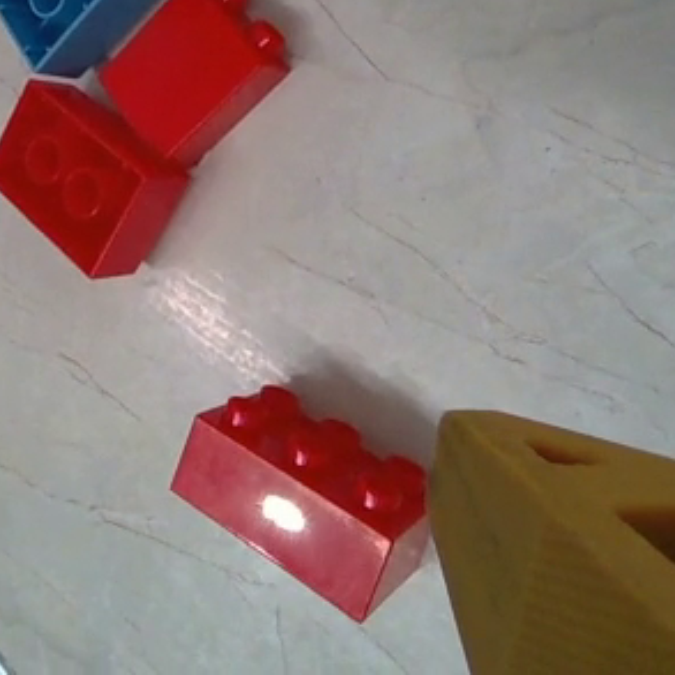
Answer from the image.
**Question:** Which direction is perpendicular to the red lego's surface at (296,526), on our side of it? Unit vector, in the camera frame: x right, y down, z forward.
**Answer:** [-0.41, 0.17, -0.90]

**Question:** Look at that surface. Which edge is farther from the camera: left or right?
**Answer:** left

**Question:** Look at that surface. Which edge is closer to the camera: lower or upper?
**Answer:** upper

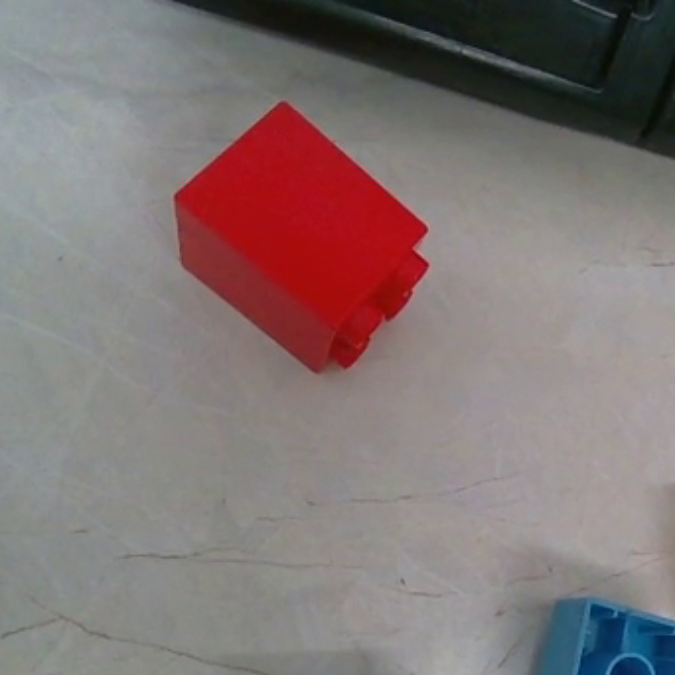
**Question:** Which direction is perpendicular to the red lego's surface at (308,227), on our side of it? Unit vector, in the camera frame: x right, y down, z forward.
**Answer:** [0.11, -0.31, -0.94]

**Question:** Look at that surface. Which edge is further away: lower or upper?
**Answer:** upper

